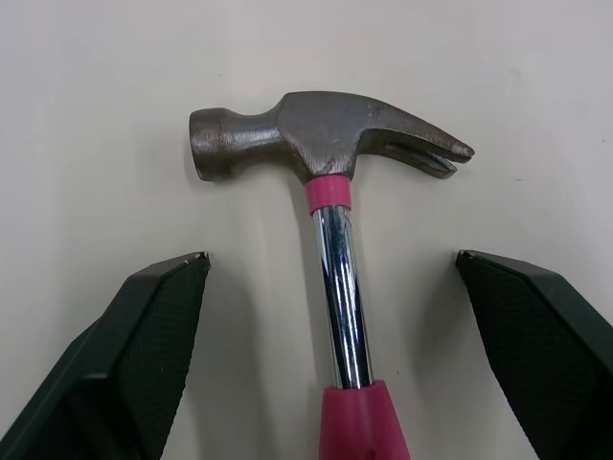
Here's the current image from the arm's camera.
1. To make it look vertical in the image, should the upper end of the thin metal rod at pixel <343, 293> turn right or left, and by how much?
Turn it right by 8°
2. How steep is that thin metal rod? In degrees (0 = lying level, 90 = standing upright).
7°
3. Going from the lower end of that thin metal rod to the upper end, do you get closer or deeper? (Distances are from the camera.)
Deeper
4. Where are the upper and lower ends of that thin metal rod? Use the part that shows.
<330, 206> and <356, 388>
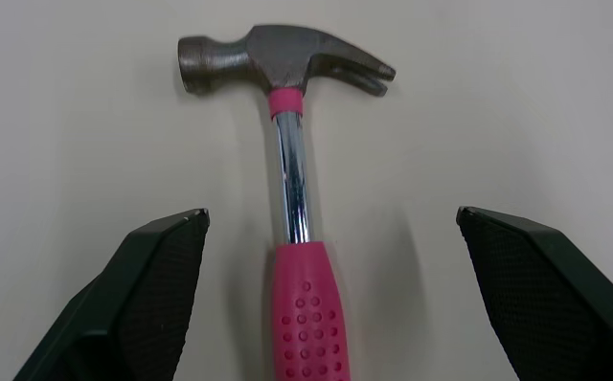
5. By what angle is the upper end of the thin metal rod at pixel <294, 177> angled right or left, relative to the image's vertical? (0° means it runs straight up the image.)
Left by 4°
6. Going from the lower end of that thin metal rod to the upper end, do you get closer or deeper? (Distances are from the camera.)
Deeper
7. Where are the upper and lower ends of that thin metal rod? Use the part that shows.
<288, 112> and <299, 243>
